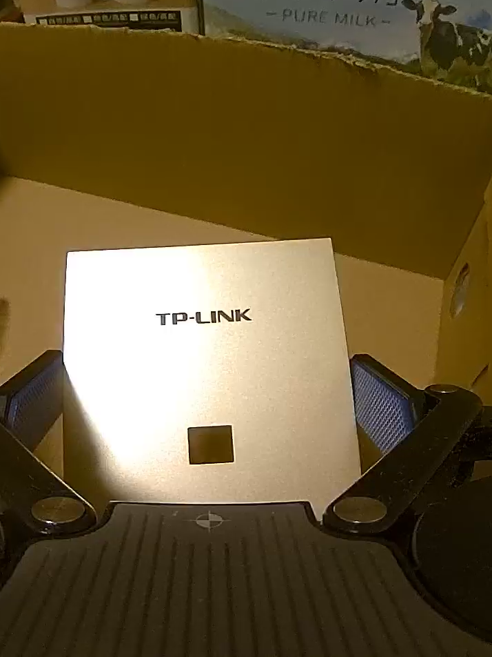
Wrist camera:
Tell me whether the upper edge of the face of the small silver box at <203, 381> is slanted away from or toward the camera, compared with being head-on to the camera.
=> away
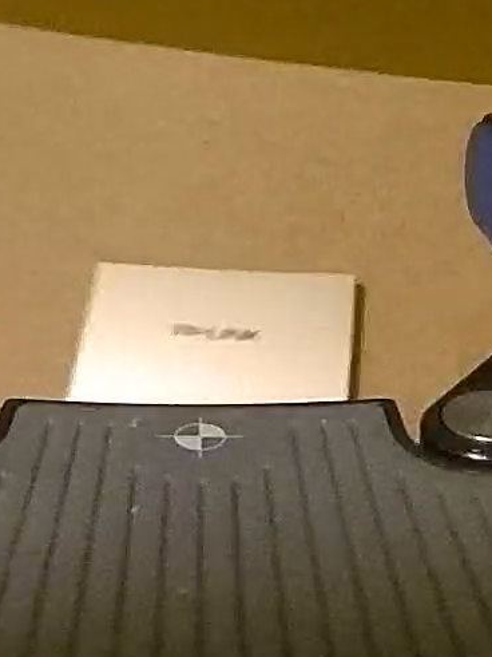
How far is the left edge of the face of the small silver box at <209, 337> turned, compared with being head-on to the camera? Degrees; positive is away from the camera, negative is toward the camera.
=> 6
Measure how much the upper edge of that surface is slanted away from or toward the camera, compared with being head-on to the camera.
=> away by 25 degrees
